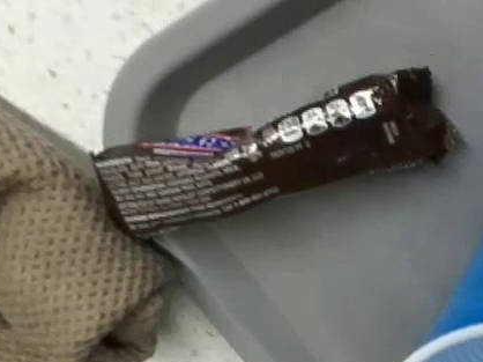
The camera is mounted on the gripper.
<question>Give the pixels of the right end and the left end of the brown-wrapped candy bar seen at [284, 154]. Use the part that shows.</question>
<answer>[447, 103] and [108, 208]</answer>
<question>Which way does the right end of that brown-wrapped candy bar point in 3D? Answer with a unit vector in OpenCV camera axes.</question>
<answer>[0.90, -0.32, -0.29]</answer>
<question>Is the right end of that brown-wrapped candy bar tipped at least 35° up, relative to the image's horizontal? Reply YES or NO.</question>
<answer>NO</answer>
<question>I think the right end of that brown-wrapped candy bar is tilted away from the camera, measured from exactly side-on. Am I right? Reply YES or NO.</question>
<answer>NO</answer>
